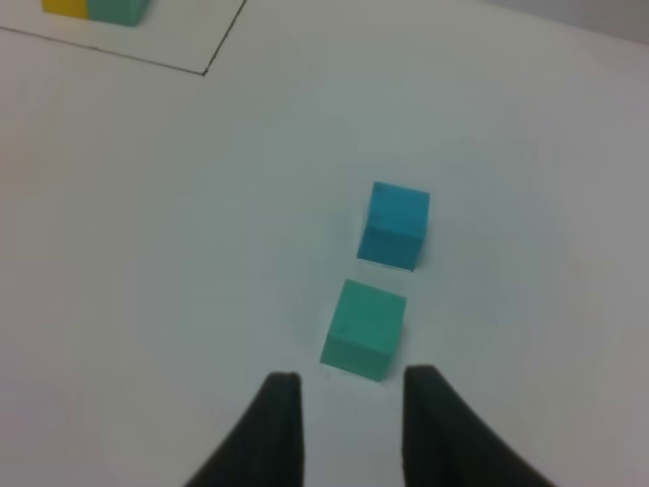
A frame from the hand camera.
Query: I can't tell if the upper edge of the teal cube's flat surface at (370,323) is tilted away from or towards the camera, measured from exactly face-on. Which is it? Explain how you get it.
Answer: Normal (right, down, forward): (0.11, -0.56, -0.82)
Result: away
